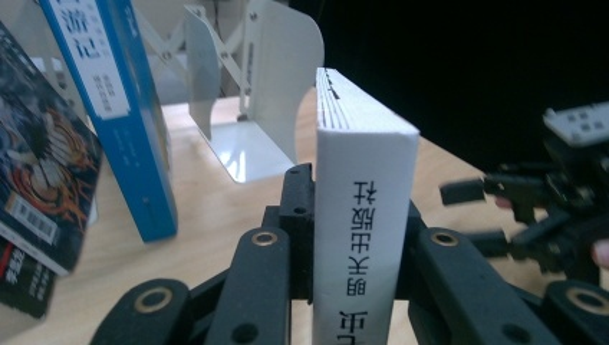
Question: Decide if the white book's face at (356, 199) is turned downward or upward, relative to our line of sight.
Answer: Downward

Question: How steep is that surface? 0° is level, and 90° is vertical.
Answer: 75°

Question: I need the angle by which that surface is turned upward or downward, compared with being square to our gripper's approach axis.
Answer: Downward by 2°

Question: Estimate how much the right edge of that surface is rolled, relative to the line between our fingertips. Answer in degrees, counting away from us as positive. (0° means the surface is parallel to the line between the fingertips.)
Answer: 0

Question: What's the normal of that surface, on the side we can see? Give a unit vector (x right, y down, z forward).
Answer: [0.00, 0.35, -0.94]

